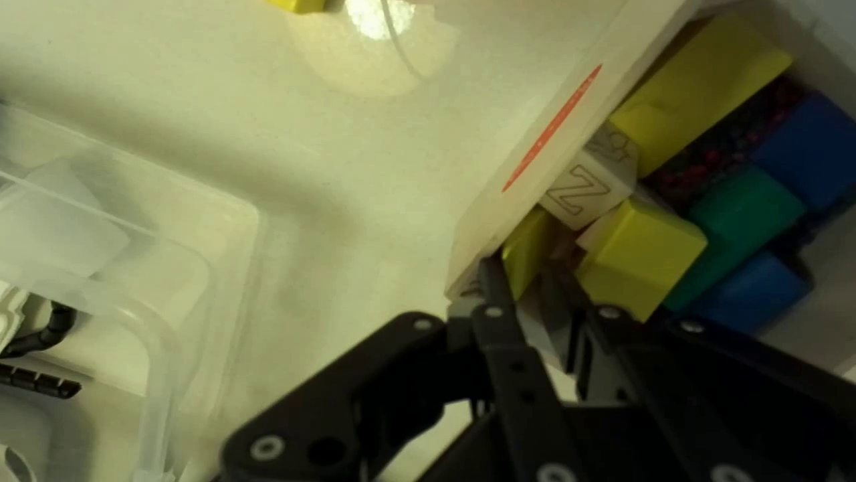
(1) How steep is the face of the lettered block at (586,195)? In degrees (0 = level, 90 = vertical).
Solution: 20°
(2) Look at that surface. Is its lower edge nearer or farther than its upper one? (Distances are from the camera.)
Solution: Farther
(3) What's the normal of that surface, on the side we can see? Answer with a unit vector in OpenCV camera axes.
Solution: x=-0.26, y=0.66, z=-0.71
